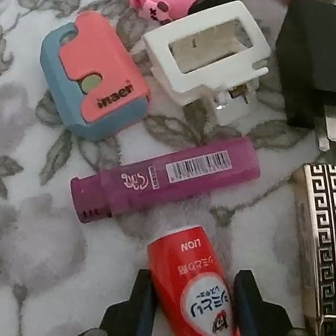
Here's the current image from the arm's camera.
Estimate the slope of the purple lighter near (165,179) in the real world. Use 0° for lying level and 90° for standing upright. 0 degrees.
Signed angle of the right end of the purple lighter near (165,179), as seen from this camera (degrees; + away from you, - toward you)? 0
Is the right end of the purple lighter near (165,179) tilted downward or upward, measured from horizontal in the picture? Up.
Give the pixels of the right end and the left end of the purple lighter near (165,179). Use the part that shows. (256,155) and (74,206)
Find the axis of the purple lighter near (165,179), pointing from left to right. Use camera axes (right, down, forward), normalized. (0.96, -0.27, 0.01)
